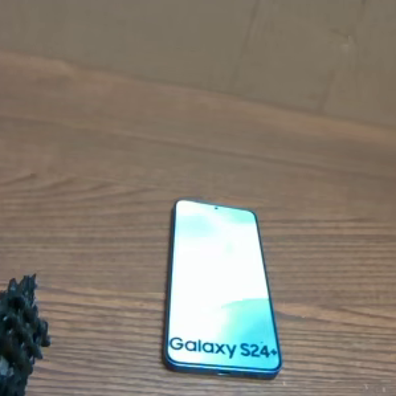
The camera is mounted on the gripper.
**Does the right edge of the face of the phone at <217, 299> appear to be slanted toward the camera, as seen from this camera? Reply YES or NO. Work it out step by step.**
Normal (right, down, forward): (0.21, -0.77, -0.60)
Result: NO

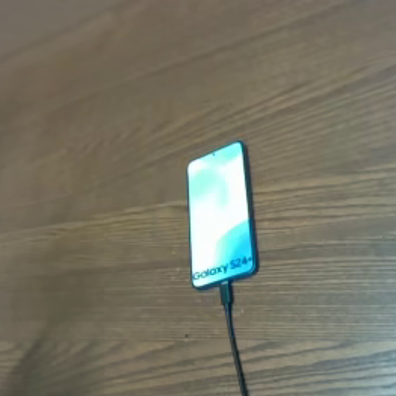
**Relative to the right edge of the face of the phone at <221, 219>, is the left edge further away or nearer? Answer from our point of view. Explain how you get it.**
Normal (right, down, forward): (-0.58, -0.41, -0.71)
Result: further away

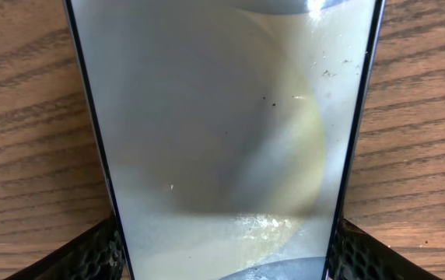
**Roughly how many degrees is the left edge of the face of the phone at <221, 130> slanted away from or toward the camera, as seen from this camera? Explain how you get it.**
Normal (right, down, forward): (-0.07, 0.40, -0.91)
Result: away by 4°

